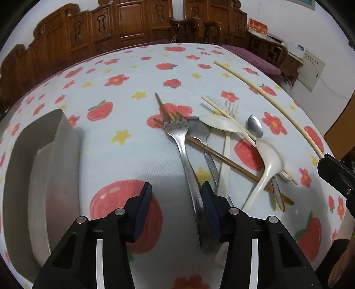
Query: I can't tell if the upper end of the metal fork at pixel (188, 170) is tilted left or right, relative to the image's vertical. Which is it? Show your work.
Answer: Ends: upper (165, 91); lower (210, 250)
Result: Left
